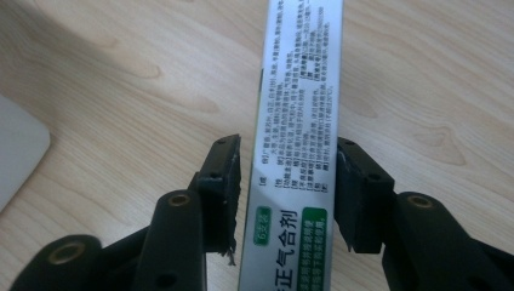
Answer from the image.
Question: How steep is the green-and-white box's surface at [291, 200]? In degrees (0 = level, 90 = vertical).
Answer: 1°

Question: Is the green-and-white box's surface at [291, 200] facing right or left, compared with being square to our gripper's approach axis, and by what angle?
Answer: Right by 1°

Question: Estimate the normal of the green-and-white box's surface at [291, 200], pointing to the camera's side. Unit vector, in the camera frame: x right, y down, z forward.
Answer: [0.02, -0.22, -0.98]

